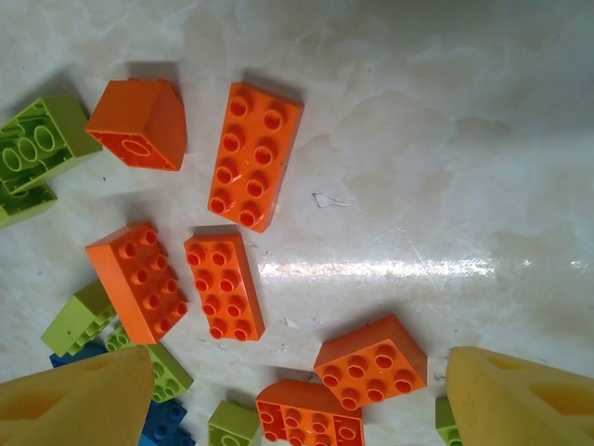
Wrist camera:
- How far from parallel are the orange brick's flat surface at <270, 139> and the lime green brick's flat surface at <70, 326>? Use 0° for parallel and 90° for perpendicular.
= 1 degree
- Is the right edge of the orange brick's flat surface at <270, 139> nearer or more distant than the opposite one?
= Nearer
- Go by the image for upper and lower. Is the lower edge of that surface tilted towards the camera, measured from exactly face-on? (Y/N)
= N
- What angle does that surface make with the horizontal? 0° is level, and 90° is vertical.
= 1 degree
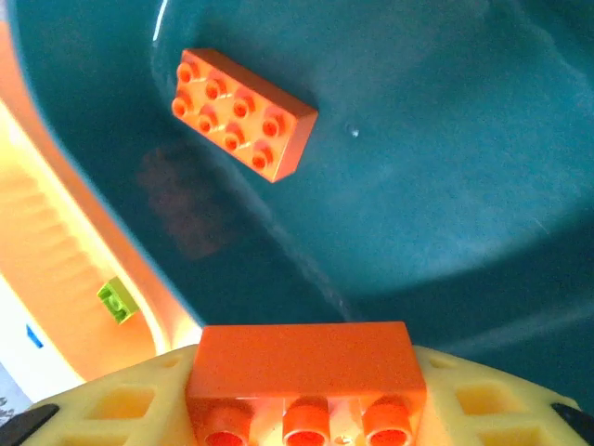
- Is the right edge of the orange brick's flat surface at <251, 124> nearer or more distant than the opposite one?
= Nearer
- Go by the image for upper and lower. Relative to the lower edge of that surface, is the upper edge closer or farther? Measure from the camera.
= Closer
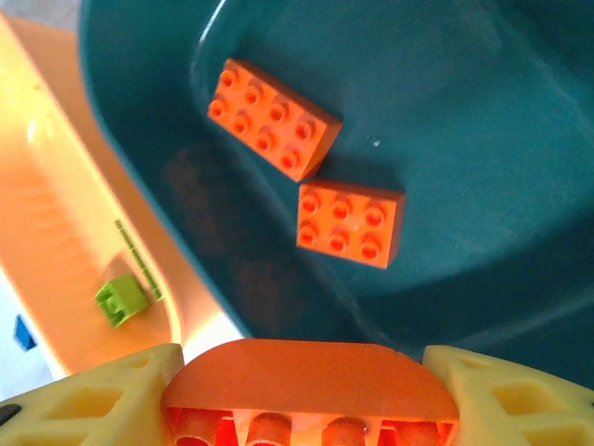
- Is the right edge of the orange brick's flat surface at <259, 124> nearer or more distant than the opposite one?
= Nearer
